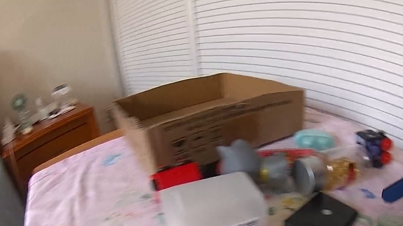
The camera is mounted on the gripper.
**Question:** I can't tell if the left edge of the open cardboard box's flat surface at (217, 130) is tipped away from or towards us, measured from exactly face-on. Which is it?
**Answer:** towards

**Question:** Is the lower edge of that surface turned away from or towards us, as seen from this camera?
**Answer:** away

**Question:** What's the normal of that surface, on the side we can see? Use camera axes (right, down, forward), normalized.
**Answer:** x=0.47, y=0.21, z=-0.86

